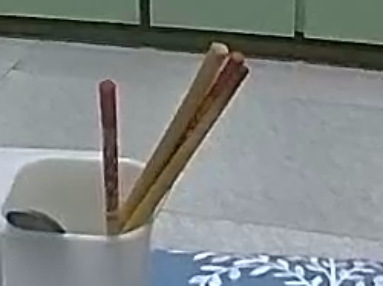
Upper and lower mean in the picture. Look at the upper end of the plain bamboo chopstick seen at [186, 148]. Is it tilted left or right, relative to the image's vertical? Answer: right
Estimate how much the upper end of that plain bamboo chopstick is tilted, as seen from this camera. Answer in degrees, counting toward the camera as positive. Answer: 38
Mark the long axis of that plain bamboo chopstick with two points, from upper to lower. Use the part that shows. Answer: [244, 60] and [125, 235]
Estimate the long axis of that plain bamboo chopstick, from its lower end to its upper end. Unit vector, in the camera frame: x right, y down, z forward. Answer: [0.45, -0.66, -0.60]
